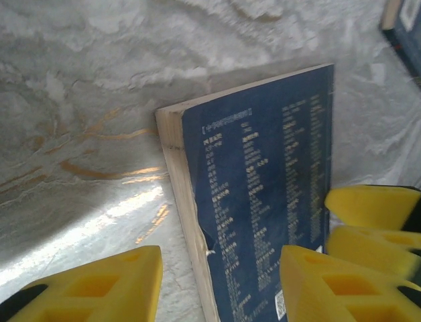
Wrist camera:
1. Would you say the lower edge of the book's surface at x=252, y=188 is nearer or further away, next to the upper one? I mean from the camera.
further away
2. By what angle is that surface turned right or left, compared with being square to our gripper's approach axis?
41° right
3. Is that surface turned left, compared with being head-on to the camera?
no
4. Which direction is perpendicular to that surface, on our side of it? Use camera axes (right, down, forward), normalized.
(0.63, 0.22, -0.75)
